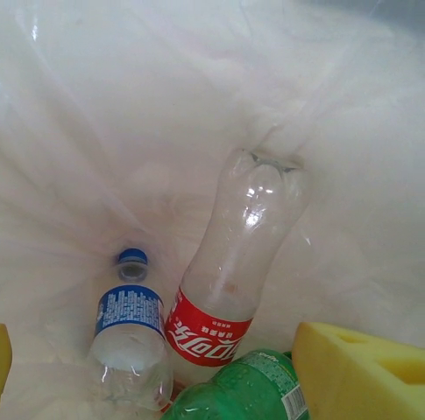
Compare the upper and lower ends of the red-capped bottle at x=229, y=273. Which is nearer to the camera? upper
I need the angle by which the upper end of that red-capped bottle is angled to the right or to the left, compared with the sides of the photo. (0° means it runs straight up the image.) 23 degrees right
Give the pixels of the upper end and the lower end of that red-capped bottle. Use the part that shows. x=277, y=158 and x=178, y=392
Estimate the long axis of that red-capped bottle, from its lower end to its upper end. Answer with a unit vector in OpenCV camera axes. (0.36, -0.93, -0.10)
